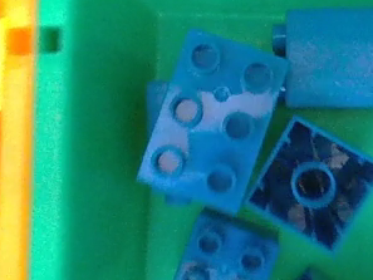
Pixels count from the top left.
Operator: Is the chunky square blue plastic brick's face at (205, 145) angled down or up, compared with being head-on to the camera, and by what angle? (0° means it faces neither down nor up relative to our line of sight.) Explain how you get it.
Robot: Normal (right, down, forward): (-0.17, -0.02, -0.99)
Result: 1 degree up
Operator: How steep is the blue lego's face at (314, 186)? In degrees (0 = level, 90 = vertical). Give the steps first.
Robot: Normal (right, down, forward): (-0.27, 0.00, -0.96)
Up: (-0.19, 0.02, -0.98)
Result: 5 degrees
